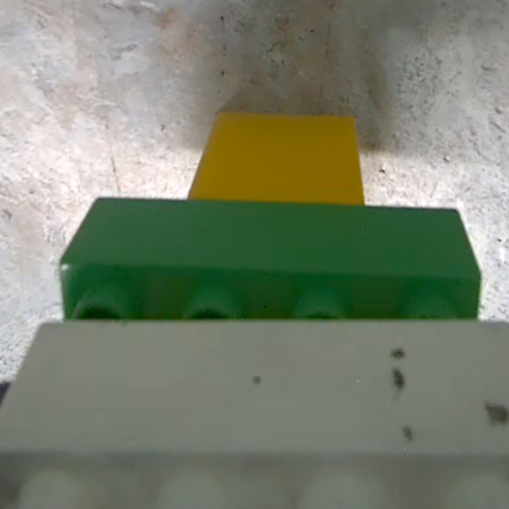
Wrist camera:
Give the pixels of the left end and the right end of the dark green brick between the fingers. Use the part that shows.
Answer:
(61,261) and (479,263)
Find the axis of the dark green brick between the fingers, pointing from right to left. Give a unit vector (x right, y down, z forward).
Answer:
(-1.00, -0.01, 0.02)
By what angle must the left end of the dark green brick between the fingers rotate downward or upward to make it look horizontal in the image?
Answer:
0°
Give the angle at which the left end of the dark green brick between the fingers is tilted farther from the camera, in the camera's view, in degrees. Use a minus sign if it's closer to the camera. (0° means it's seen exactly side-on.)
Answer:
0
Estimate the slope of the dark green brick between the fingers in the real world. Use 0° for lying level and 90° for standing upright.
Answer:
2°
